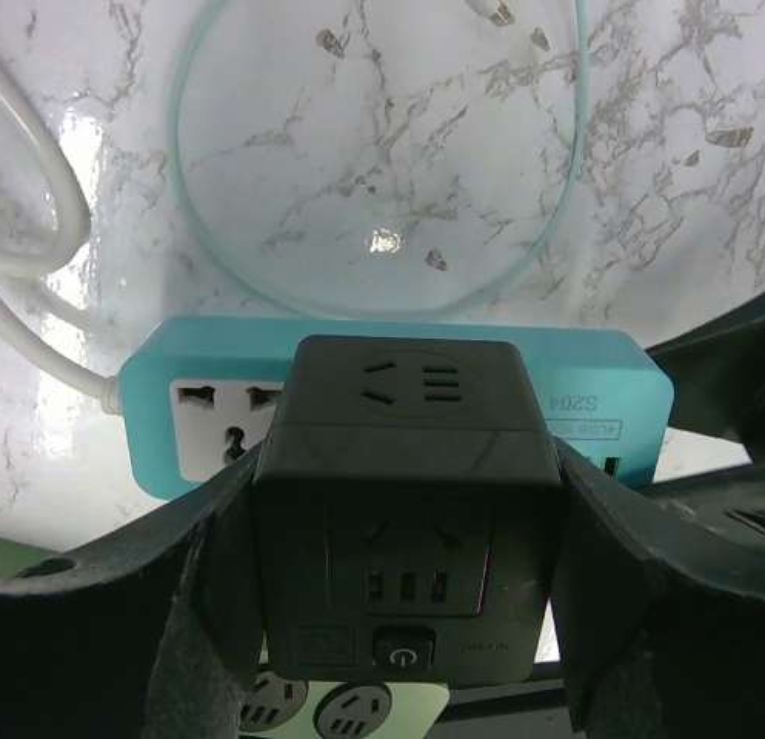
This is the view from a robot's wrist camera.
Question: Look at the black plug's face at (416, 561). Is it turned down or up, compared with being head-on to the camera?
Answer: down

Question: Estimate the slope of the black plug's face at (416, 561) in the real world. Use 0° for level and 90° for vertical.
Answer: 17 degrees

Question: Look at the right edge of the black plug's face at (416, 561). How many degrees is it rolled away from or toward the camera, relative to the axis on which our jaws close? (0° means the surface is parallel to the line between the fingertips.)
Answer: 3 degrees away

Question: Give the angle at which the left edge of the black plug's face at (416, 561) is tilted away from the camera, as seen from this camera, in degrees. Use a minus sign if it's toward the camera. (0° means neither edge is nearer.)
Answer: -3

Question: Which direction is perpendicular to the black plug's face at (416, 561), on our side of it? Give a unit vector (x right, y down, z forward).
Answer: [-0.01, 0.38, -0.92]

